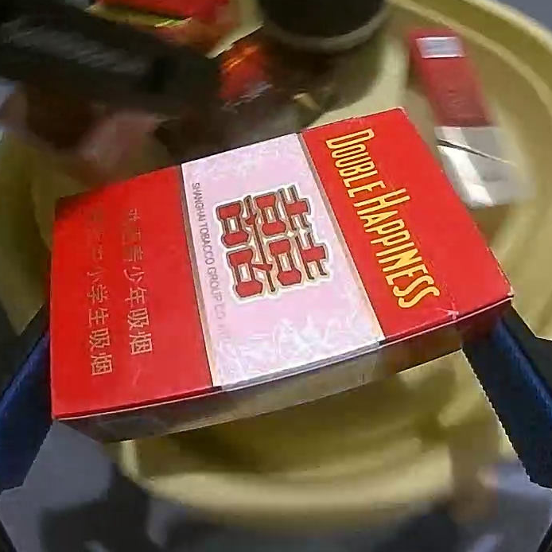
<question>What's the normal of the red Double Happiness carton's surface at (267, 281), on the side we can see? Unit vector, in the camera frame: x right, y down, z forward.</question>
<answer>(-0.11, -0.44, -0.89)</answer>
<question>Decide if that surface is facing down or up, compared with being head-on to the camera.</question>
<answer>up</answer>
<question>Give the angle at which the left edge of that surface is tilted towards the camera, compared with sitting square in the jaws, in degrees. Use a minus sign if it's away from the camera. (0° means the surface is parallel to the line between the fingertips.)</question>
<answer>-7</answer>
